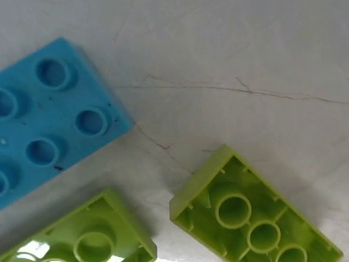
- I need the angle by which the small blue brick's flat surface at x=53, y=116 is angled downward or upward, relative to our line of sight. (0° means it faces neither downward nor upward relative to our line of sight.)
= 5° downward.
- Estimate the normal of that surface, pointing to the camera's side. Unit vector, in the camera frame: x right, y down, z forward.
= (0.07, 0.12, -0.99)
